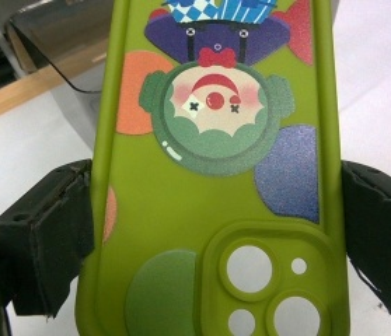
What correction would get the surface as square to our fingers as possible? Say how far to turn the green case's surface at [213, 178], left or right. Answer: turn it 2 degrees right
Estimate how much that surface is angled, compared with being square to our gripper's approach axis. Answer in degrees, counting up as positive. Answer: 29
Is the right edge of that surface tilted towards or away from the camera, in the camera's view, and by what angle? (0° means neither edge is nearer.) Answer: 3 degrees away from the camera
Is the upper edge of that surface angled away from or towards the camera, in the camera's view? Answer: away from the camera
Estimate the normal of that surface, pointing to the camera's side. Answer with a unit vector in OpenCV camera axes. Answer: (0.00, -0.20, -0.98)
